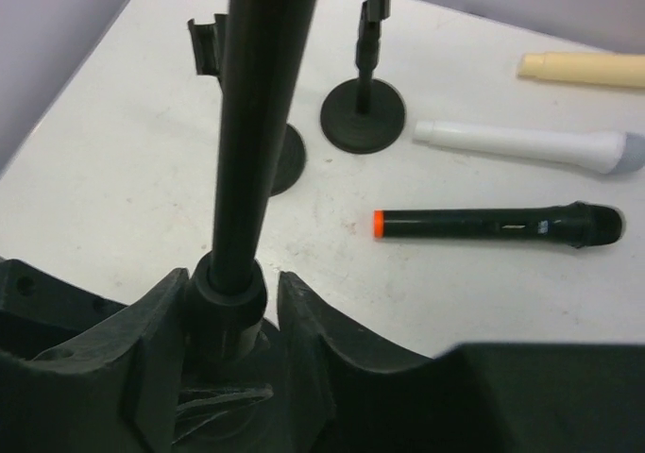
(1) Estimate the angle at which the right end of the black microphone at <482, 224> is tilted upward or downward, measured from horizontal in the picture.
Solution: 0°
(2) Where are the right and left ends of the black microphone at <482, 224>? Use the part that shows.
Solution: <623, 225> and <374, 224>
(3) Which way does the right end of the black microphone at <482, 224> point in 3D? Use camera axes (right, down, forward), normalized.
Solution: [0.99, 0.01, -0.13]
